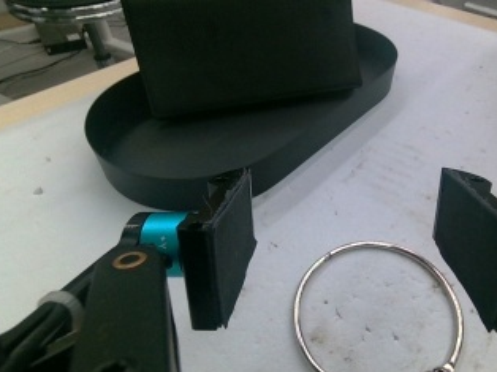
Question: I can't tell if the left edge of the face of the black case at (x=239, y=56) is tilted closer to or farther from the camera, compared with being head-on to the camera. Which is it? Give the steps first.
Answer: Normal (right, down, forward): (0.16, 0.21, -0.96)
Result: Closer.

